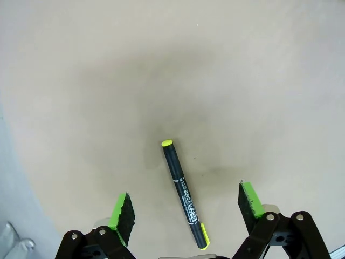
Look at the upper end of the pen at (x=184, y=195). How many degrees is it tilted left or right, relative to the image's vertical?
Left by 20 degrees.

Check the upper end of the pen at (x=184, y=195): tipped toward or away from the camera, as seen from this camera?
Toward.

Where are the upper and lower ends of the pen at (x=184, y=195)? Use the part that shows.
(x=164, y=140) and (x=205, y=249)

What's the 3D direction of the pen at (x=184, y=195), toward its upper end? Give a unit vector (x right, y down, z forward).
x=-0.31, y=-0.92, z=-0.24

